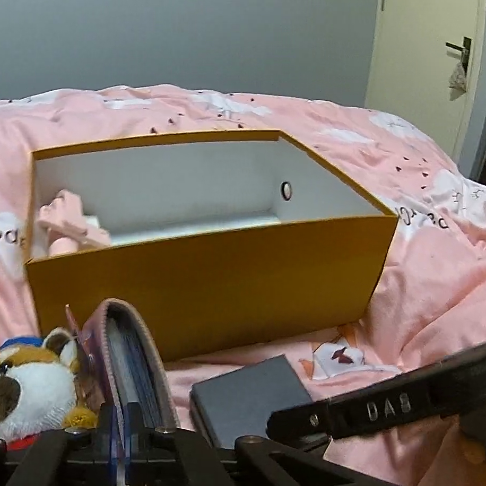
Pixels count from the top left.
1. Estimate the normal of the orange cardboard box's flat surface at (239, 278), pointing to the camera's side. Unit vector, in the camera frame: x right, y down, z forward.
(0.40, 0.49, -0.77)
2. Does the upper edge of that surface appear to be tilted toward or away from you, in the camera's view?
Toward
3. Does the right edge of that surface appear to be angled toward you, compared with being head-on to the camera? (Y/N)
N
